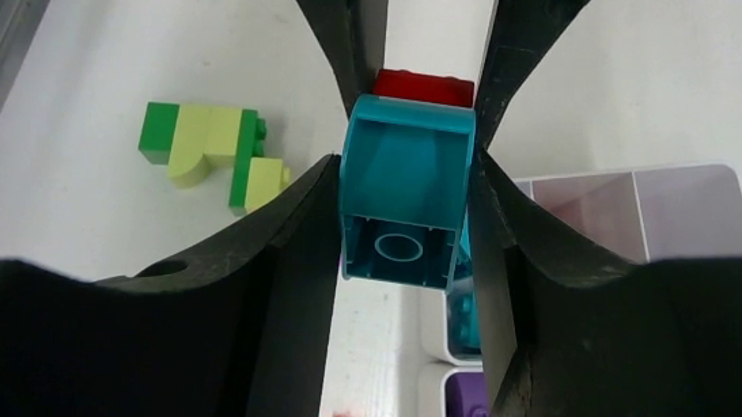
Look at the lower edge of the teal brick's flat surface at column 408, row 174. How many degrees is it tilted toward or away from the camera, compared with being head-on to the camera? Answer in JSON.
{"direction": "toward", "degrees": 6}
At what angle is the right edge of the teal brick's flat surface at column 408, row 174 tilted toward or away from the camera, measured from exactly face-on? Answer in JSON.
{"direction": "toward", "degrees": 3}
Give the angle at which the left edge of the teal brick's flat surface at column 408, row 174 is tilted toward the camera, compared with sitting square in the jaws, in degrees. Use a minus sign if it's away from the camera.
0
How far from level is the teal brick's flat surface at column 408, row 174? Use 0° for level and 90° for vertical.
15 degrees
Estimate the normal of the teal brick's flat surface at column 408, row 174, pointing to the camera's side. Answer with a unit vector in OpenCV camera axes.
x=-0.11, y=-0.05, z=-0.99
